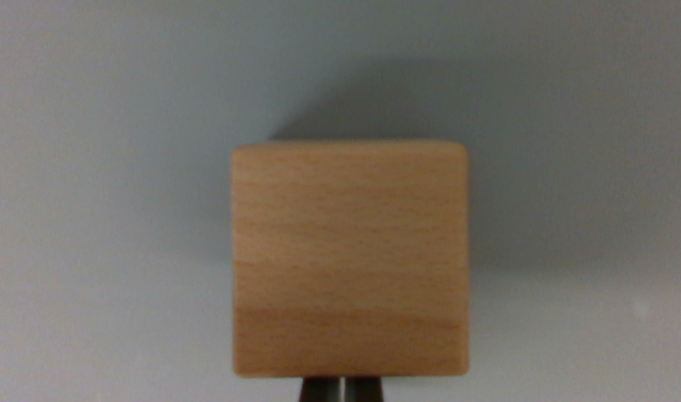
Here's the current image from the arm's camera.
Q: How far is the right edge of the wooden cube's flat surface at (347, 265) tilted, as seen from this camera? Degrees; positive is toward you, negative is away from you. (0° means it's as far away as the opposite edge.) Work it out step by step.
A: Normal (right, down, forward): x=-0.05, y=0.11, z=-0.99
Result: 2
